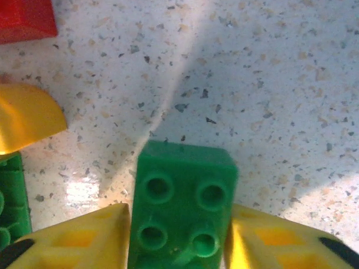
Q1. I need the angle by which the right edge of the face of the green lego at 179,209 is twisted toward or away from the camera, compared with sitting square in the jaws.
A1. away by 1°

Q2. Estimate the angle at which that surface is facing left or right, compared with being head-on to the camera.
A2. right by 2°

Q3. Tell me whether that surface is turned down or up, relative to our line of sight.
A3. down

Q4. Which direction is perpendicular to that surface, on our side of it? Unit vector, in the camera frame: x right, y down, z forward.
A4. (0.04, 0.17, -0.98)

